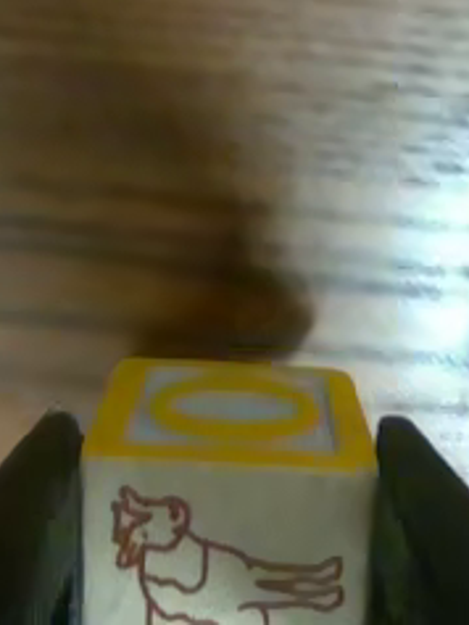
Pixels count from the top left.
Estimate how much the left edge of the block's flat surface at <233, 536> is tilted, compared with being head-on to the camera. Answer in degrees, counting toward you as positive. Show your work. Normal (right, down, forward): (0.02, 0.25, -0.97)
Result: 1
